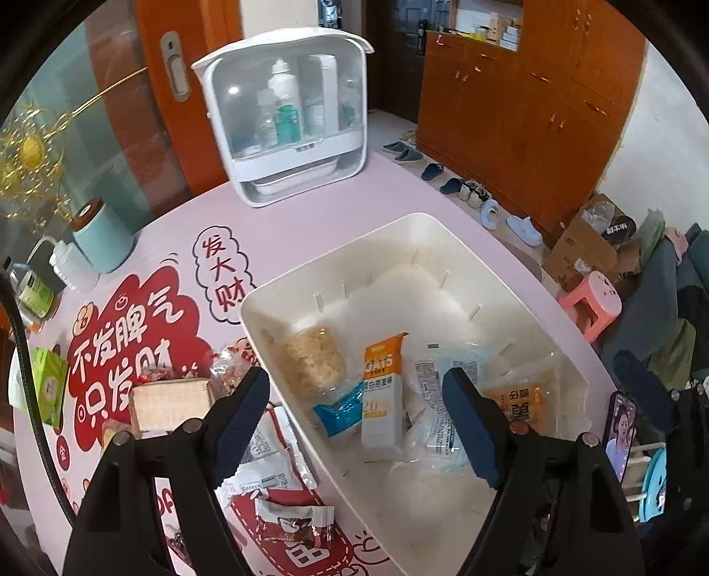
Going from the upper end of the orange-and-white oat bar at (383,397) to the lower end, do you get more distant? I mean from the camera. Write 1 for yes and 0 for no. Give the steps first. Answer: Ends: lower (383,460); upper (382,333)
Axis, upper to lower (right, down, forward): [-0.02, 0.82, -0.57]
Result: 0
